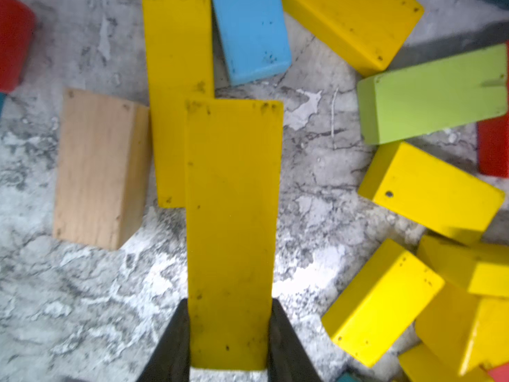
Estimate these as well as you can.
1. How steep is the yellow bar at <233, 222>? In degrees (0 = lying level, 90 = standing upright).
1°
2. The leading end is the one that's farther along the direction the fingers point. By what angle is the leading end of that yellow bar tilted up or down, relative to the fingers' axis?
Up by 74°
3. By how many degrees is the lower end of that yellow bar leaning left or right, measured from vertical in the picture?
Left by 2°
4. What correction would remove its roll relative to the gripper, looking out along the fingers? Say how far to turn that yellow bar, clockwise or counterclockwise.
Turn it counterclockwise by 2°
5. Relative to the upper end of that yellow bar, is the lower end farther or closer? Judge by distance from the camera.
Farther
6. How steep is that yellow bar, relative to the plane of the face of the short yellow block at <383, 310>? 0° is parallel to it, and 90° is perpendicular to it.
1°
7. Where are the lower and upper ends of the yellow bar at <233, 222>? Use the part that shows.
<228, 369> and <237, 99>
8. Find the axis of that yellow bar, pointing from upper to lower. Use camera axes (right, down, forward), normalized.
x=-0.05, y=0.97, z=0.23
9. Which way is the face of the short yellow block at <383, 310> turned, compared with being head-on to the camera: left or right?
Right
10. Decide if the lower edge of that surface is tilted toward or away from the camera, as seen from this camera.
Away
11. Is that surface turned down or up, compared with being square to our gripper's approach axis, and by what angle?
Up by 17°
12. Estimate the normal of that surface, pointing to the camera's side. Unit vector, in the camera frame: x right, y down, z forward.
x=0.13, y=0.22, z=-0.97
